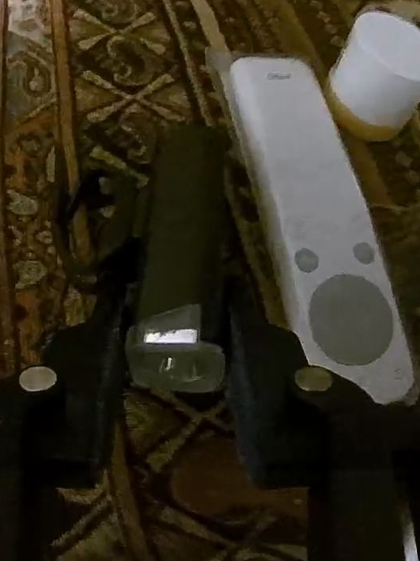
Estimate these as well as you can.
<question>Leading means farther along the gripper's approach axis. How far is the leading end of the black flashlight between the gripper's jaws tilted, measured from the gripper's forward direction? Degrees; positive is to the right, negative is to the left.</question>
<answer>5</answer>
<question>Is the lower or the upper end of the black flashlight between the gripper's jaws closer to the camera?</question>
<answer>Lower</answer>
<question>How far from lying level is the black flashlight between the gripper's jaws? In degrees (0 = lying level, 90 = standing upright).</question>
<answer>7 degrees</answer>
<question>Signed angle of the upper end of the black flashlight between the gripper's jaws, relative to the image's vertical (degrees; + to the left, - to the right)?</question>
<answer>-4</answer>
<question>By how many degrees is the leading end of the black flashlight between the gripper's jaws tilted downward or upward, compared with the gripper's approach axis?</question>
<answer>33 degrees up</answer>
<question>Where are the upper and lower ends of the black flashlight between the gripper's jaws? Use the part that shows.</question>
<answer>(192, 124) and (172, 394)</answer>
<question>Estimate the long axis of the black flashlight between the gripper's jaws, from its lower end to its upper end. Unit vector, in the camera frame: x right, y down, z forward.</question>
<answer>[0.03, -0.88, 0.48]</answer>
